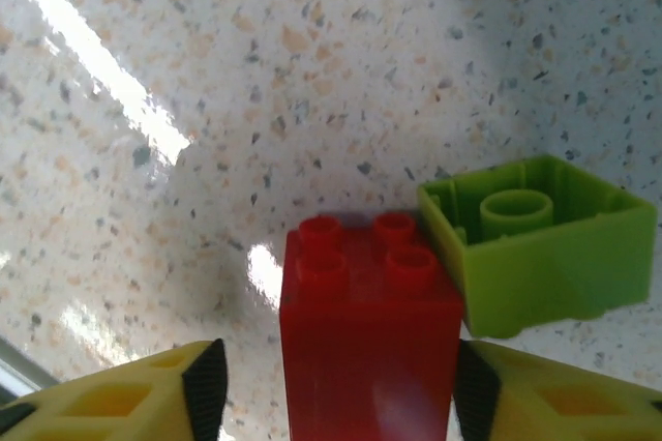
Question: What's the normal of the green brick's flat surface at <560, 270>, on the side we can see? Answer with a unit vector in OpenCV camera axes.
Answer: [0.00, 0.38, -0.93]

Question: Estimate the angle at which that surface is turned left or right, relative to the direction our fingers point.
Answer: right by 1°

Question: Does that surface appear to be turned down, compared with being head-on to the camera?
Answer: yes

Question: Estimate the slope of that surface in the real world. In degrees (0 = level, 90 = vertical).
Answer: 4°

